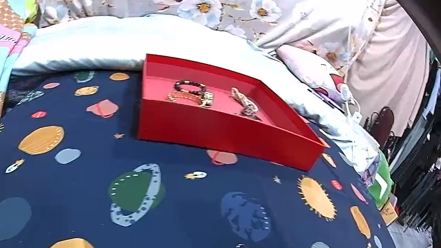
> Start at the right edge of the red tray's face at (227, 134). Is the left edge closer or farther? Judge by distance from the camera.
Closer.
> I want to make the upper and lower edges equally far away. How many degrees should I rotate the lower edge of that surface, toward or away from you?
Turn it toward me by 36 deg.
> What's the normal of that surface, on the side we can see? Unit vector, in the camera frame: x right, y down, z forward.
x=0.22, y=0.53, z=-0.82
